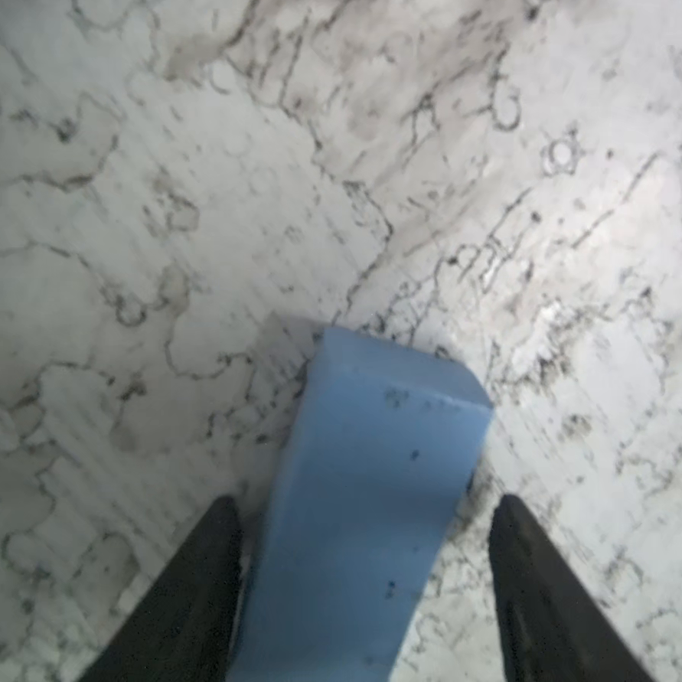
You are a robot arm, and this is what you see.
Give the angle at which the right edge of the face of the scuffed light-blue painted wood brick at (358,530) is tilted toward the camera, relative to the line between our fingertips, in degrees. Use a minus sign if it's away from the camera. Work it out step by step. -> Normal (right, down, forward): x=0.07, y=0.41, z=-0.91
Line between the fingertips: x=1.00, y=0.00, z=-0.03
Result: -6
